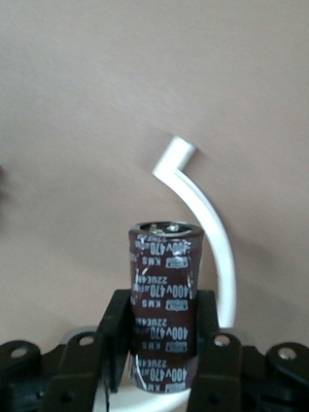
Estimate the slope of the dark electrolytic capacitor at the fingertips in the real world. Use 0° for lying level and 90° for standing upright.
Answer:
2°
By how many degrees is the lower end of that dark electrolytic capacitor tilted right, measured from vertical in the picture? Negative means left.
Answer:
2
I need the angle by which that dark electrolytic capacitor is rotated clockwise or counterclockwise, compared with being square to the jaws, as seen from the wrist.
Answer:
1° counterclockwise
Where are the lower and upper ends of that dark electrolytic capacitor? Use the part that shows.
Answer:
x=166, y=393 and x=160, y=221
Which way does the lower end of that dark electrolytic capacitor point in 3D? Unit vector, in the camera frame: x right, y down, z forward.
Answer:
[0.04, 1.00, 0.06]
